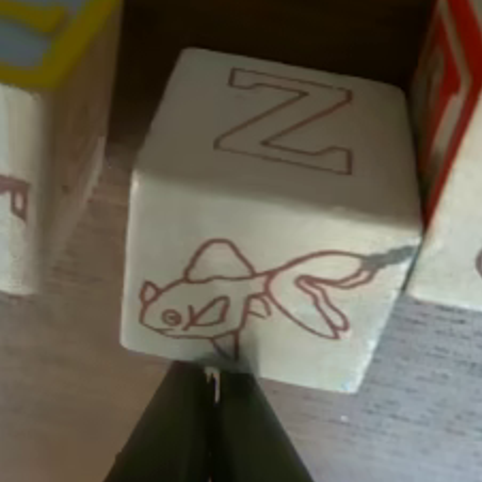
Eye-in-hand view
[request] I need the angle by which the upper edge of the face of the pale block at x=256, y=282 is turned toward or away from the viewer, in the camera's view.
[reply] 44° toward the viewer
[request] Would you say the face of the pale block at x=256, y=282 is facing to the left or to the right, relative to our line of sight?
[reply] To the left
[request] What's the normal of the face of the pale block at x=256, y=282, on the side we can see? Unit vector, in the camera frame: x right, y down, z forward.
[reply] (-0.13, 0.65, -0.75)
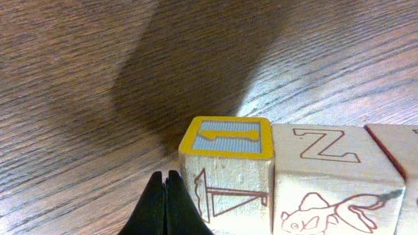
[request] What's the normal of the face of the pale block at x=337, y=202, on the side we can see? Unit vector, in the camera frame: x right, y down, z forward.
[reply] (-0.11, 0.45, -0.89)
